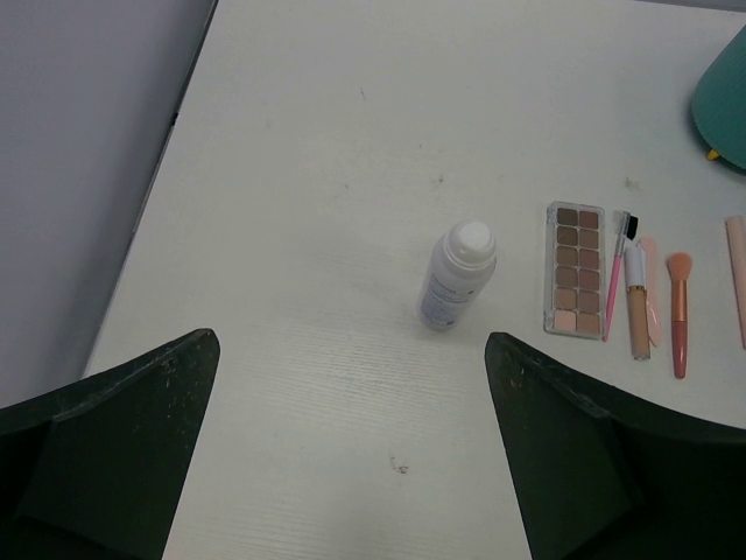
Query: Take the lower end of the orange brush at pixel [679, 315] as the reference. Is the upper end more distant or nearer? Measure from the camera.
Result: More distant
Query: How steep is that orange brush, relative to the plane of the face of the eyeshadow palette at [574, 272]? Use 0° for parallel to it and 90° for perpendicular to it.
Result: 0 deg
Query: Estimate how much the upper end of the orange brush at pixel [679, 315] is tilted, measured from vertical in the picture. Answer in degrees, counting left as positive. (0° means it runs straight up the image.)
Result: 0
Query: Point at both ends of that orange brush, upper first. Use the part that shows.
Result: [679, 252] and [679, 378]
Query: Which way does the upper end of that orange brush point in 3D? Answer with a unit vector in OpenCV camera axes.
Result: x=0.21, y=-0.92, z=0.33
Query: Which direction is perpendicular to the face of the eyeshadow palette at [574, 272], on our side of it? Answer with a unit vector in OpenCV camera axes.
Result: x=-0.02, y=-0.33, z=-0.94
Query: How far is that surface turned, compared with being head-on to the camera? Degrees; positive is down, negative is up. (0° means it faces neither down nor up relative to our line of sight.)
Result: -22
